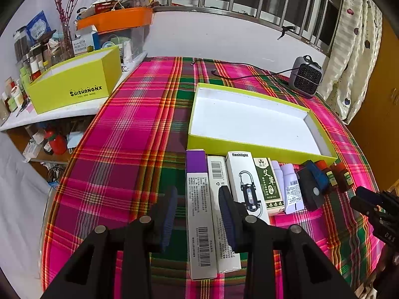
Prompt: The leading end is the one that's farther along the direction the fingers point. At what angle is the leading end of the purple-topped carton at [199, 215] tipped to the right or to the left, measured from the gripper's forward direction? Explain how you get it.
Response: Ends: upper [195, 149]; lower [203, 279]
Axis, lower to upper (right, down, forward): (-0.06, -0.78, 0.63)
Fingers: (-0.02, -0.26, 0.96)
Result: 4° to the left.

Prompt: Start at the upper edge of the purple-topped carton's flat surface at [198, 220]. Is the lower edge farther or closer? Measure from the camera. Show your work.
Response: Normal (right, down, forward): (0.10, -0.63, -0.77)
Result: Closer.

